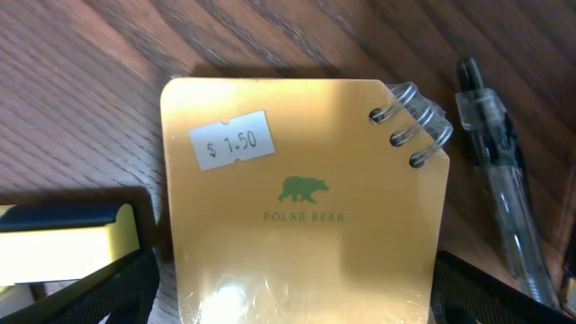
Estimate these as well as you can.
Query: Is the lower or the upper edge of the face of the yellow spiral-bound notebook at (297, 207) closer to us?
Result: the upper edge
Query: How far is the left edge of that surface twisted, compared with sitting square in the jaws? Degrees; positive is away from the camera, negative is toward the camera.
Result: -1
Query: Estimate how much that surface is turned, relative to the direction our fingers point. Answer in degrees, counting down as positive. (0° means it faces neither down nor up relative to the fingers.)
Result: -15
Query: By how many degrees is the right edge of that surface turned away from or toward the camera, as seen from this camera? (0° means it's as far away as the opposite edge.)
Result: 2° away from the camera
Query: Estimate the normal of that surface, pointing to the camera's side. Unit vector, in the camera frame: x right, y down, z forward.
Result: x=0.00, y=0.19, z=-0.98
